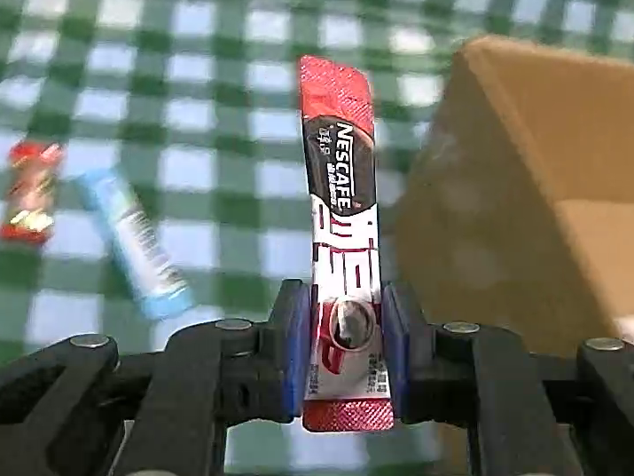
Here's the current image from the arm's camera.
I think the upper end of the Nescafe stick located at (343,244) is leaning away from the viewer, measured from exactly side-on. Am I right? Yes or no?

yes

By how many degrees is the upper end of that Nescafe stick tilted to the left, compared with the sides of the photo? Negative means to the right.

3

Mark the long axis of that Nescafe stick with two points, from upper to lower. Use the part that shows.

(333,54) and (353,433)

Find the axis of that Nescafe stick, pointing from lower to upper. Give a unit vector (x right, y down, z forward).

(-0.03, -0.92, 0.39)

